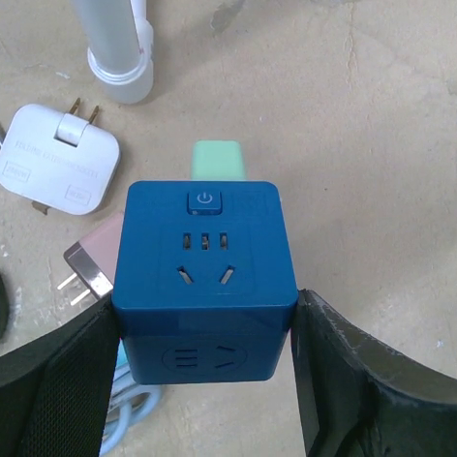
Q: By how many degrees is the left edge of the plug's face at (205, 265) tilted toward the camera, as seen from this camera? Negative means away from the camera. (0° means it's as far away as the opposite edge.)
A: 1
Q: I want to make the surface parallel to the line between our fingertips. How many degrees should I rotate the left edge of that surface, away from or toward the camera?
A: turn it 3 degrees away from the camera
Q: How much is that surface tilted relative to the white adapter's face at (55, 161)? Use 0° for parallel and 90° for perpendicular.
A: 42 degrees
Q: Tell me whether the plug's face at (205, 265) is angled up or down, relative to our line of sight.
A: up
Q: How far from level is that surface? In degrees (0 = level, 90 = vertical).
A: 39 degrees
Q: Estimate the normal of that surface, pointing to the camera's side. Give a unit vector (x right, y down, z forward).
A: x=0.06, y=-0.65, z=-0.76
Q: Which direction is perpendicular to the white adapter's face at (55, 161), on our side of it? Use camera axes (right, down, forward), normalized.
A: x=0.20, y=0.02, z=-0.98
